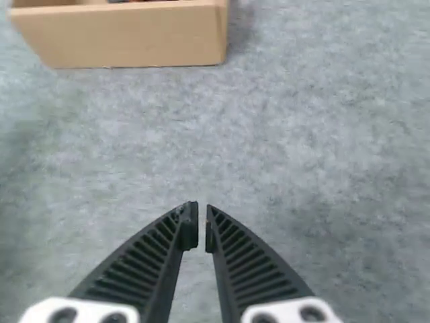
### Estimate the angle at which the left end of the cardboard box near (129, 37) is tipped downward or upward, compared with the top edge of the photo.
Down by 2°

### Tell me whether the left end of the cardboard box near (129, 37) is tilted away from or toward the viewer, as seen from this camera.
Away

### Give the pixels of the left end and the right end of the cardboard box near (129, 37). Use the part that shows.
(14, 41) and (227, 34)

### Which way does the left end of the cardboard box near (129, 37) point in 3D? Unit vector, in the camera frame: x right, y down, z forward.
(-0.99, -0.02, 0.14)

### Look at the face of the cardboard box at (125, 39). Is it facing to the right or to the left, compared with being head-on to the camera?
Left

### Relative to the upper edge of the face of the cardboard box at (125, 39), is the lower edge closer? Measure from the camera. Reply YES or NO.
NO

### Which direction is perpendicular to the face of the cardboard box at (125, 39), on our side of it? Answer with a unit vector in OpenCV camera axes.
(-0.08, 0.90, -0.42)

